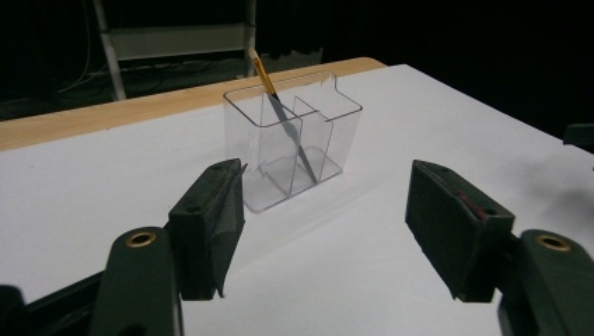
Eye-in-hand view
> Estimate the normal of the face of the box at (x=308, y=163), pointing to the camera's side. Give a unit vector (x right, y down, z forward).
x=0.61, y=0.58, z=-0.54
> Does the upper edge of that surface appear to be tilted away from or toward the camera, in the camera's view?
toward the camera
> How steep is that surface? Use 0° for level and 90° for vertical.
89°
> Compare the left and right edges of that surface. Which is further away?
the right edge
